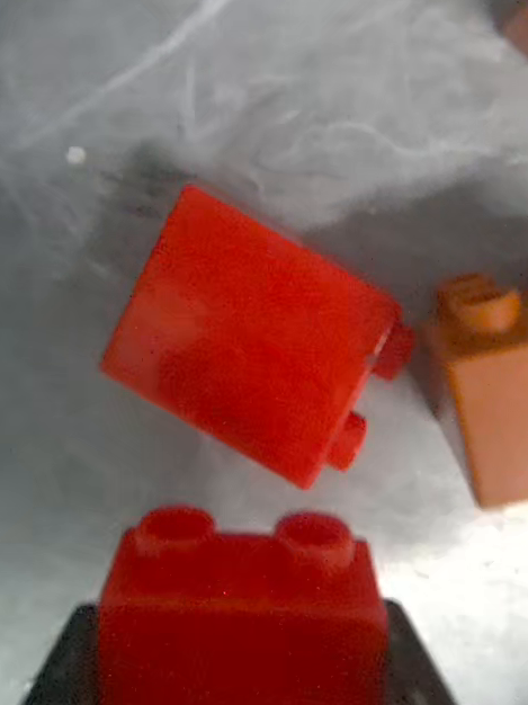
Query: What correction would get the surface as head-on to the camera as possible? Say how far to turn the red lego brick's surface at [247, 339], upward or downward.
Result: turn it upward by 9 degrees
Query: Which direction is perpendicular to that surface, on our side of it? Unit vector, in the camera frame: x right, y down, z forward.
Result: x=-0.07, y=0.18, z=-0.98
